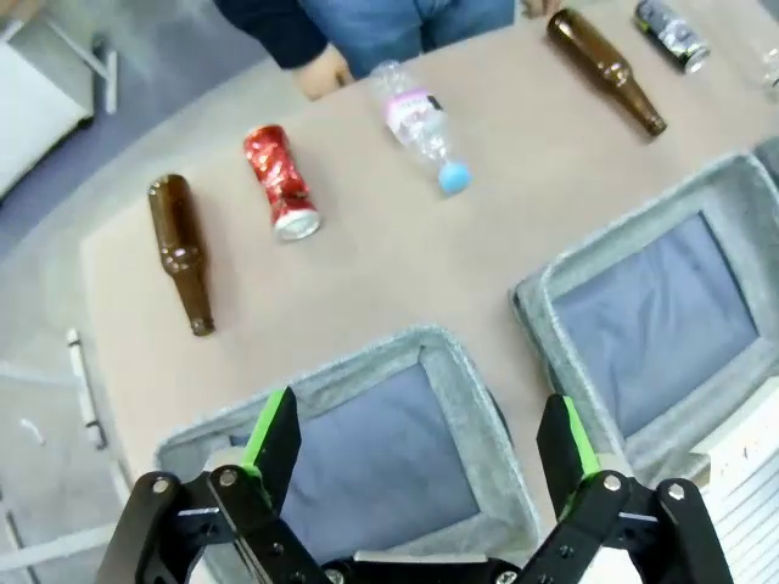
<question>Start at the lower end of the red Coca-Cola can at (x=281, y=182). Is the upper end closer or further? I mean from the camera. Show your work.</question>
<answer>Ends: upper (x=260, y=127); lower (x=304, y=237)
Axis, lower to upper (right, down, forward): [-0.41, -0.89, 0.18]
Result: further</answer>
